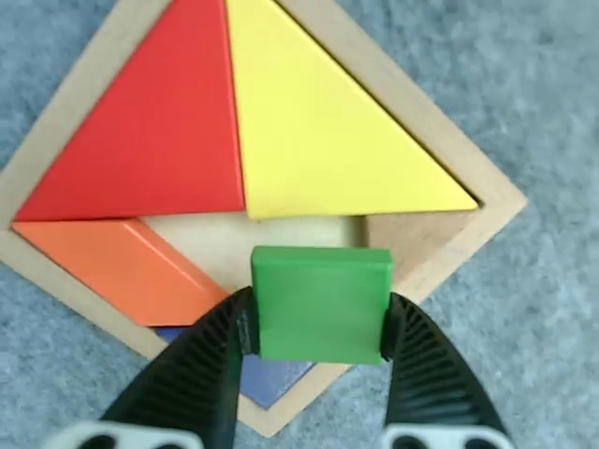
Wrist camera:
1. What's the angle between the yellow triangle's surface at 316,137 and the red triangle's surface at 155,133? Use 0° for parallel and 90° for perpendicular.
2 degrees.
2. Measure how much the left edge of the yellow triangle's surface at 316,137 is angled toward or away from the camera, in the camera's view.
Toward by 2 degrees.
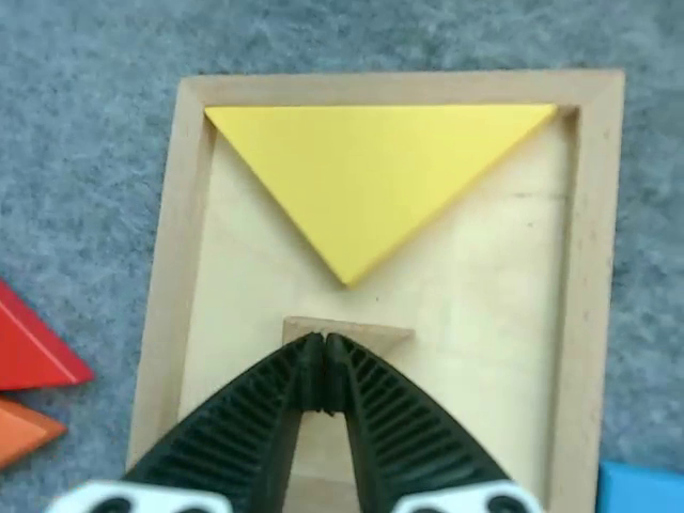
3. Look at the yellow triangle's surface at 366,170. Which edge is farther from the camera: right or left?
Left.
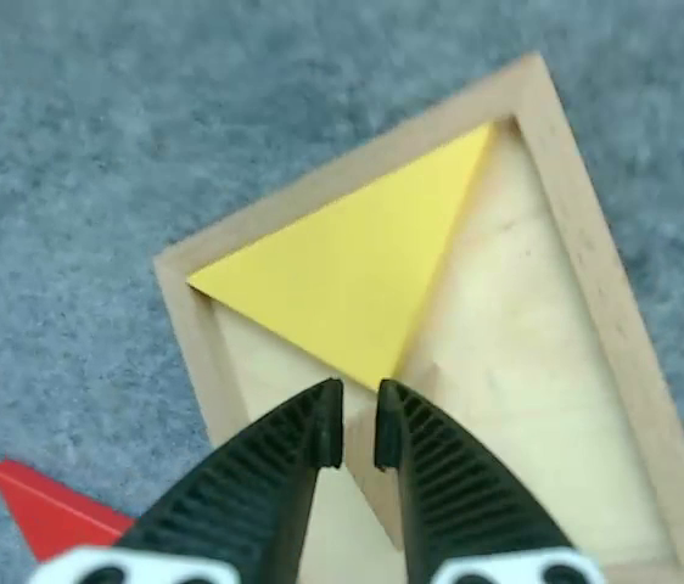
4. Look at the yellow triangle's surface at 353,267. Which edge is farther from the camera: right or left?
Left.
